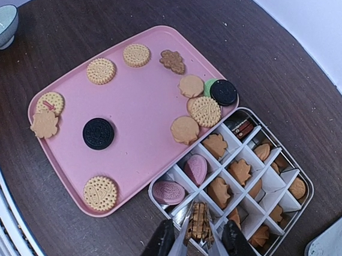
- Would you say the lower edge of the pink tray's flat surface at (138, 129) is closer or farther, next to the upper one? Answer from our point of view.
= closer
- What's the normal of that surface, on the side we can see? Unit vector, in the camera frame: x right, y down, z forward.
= (0.12, -0.33, -0.94)
